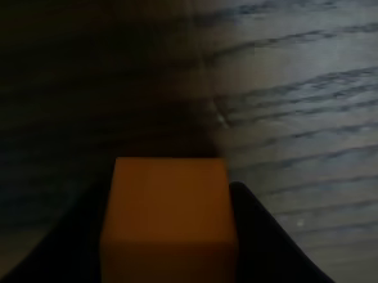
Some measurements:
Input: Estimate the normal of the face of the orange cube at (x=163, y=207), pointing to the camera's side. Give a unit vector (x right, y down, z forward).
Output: x=0.05, y=-0.79, z=-0.61
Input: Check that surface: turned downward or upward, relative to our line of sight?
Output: upward
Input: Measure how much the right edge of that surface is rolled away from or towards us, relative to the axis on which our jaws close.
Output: 2 deg away from us
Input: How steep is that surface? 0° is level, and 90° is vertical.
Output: 84 deg
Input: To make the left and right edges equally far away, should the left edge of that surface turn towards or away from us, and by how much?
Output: turn it 1 deg away from us
